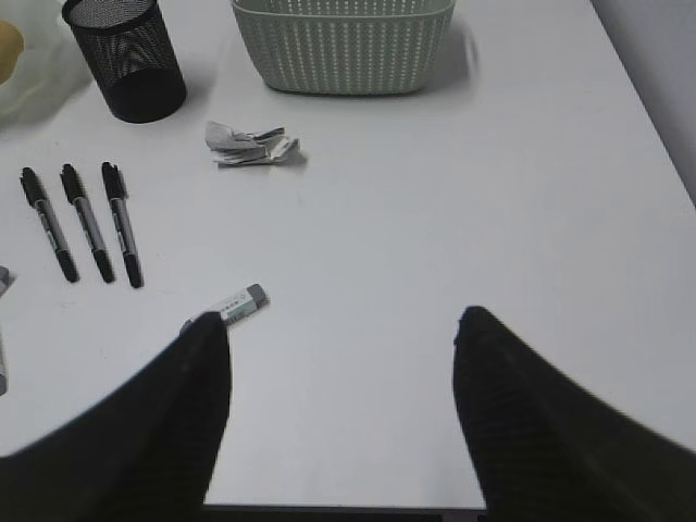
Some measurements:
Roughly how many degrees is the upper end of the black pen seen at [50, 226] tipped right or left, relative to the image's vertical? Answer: Left by 24°
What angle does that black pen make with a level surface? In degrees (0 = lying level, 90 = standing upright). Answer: 1°
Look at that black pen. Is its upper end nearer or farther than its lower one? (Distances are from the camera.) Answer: Farther
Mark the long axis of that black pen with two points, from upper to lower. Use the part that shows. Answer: [24, 168] and [75, 281]
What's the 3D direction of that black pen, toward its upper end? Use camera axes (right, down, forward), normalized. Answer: (-0.56, -0.68, 0.47)
